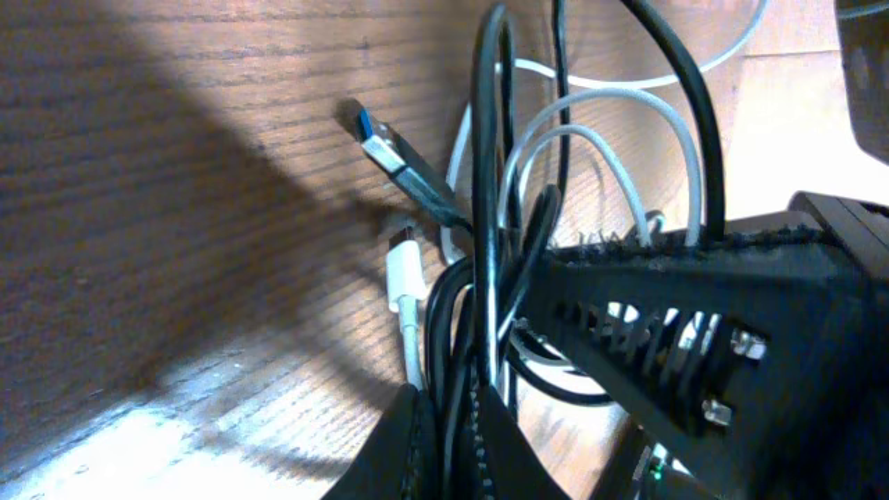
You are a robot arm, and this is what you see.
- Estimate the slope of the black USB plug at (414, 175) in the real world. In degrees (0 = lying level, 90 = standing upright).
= 7°
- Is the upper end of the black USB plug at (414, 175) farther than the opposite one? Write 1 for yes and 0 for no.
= 0
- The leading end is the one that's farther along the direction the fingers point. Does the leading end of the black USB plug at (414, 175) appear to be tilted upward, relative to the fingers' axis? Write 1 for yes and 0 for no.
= 0
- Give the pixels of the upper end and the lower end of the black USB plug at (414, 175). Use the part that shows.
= (357, 115) and (468, 233)
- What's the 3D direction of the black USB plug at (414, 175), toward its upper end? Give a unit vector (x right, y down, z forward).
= (-0.54, -0.51, -0.67)
